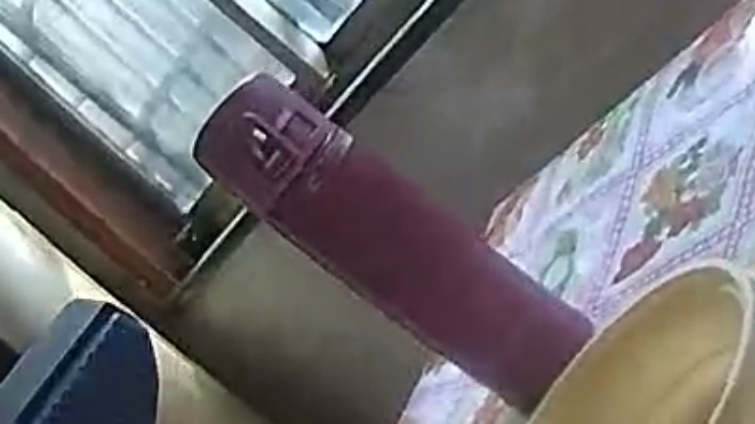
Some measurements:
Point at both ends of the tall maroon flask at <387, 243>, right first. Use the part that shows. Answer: <561, 375> and <220, 104>
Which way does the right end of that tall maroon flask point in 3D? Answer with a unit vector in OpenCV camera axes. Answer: (0.77, 0.62, 0.16)
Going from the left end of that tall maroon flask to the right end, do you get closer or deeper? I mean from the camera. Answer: Deeper
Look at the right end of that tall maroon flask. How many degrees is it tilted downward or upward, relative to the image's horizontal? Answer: 38 deg down
